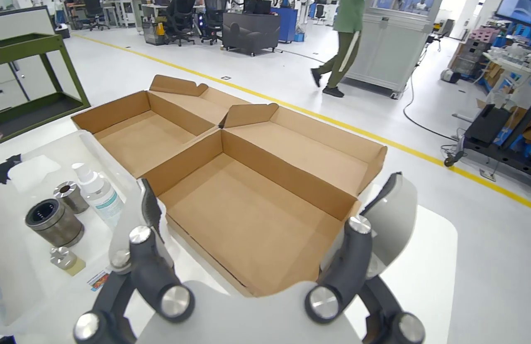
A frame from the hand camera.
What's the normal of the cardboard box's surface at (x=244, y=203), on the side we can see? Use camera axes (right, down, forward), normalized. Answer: x=0.06, y=-0.70, z=-0.72
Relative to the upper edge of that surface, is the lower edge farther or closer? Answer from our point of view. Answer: closer
